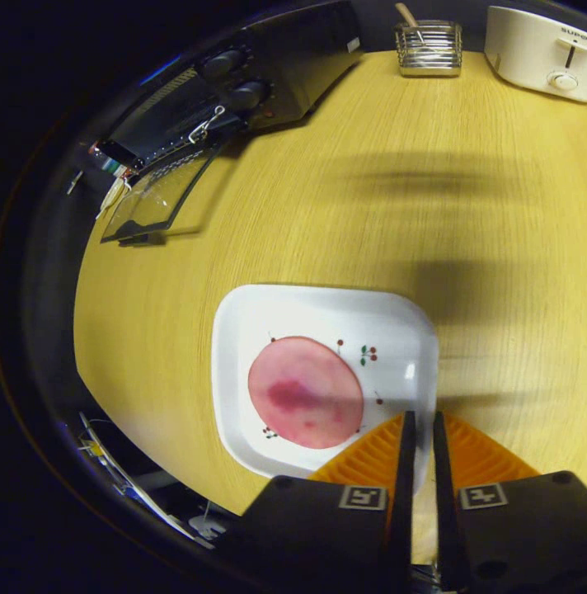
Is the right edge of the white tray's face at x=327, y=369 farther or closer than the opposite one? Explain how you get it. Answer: Normal (right, down, forward): (-0.49, -0.17, -0.85)
Result: closer
